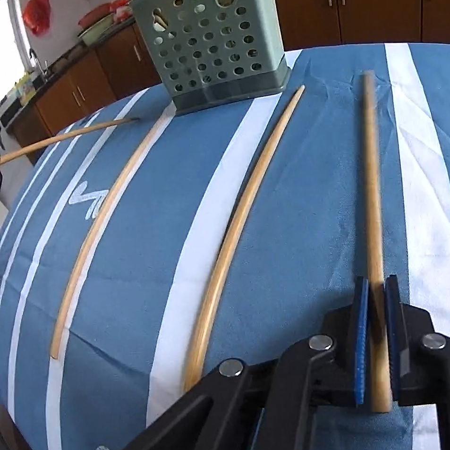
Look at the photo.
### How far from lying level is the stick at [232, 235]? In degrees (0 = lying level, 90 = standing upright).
0 degrees

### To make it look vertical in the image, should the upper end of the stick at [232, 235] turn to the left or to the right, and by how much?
turn it 20 degrees left

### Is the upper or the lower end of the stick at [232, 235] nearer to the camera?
lower

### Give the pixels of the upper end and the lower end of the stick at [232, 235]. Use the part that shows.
[303, 85] and [189, 392]

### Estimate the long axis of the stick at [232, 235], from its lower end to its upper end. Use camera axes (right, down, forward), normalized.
(0.35, -0.82, 0.45)

